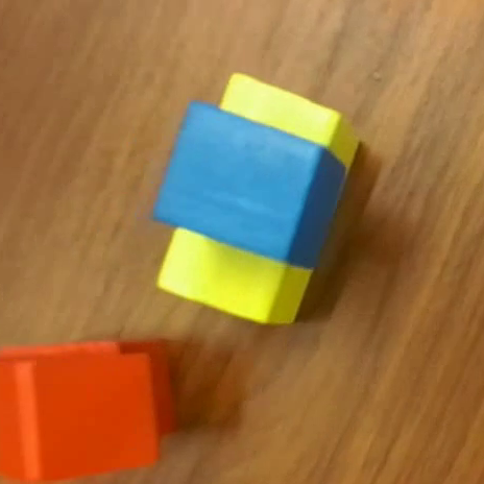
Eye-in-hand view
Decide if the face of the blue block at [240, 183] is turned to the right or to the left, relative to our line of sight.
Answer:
Left
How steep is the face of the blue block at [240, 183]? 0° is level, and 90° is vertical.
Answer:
2°
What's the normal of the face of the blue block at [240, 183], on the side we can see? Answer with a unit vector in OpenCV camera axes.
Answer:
[-0.28, -0.03, -0.96]
